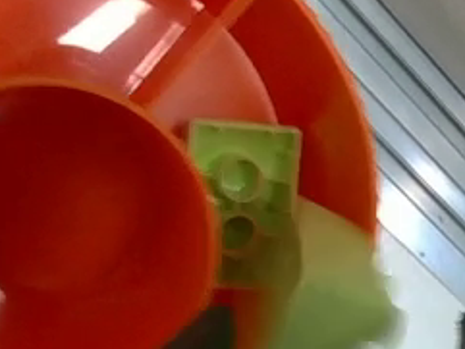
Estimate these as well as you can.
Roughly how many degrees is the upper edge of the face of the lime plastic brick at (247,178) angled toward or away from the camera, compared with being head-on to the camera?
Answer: away from the camera by 6 degrees
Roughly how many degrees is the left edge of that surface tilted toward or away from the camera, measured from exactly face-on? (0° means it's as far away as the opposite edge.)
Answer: toward the camera by 2 degrees
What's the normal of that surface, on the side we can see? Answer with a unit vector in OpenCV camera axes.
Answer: x=0.02, y=-0.11, z=-0.99
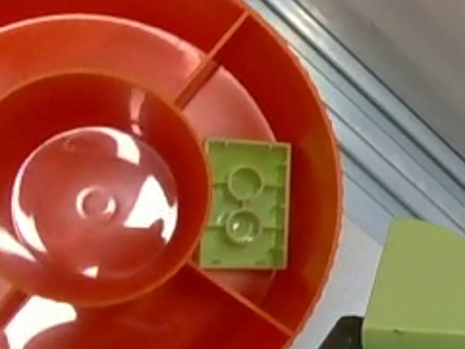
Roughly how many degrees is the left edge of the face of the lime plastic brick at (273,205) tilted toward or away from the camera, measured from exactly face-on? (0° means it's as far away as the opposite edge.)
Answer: toward the camera by 10 degrees
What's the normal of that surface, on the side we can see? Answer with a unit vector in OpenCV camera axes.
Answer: x=0.13, y=-0.11, z=-0.99
